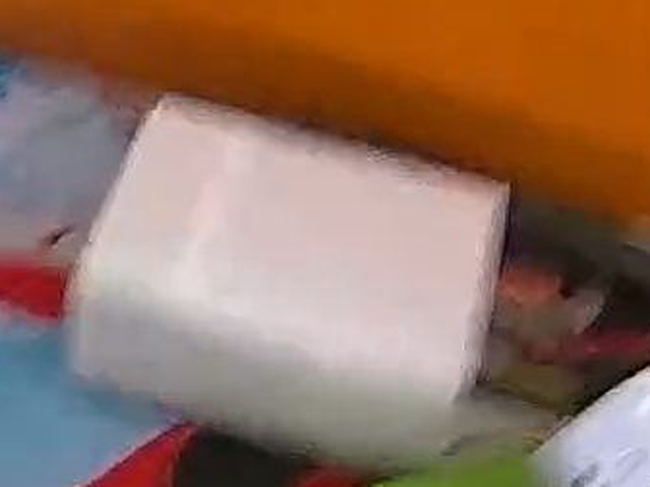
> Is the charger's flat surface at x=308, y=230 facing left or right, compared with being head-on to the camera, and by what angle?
right by 11 degrees
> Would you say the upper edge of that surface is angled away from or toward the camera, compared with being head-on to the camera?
away
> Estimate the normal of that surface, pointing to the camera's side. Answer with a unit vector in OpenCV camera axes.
[0.15, -0.71, -0.69]
